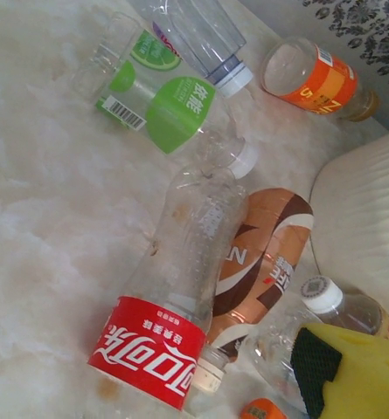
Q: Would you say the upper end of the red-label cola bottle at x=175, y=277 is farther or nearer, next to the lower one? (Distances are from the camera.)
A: Farther
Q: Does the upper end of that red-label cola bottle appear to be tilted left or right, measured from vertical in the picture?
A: Right
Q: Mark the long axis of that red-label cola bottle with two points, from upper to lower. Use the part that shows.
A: x=218, y=166 and x=128, y=395
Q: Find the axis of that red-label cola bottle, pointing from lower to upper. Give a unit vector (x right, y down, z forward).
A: x=0.30, y=-0.76, z=0.57
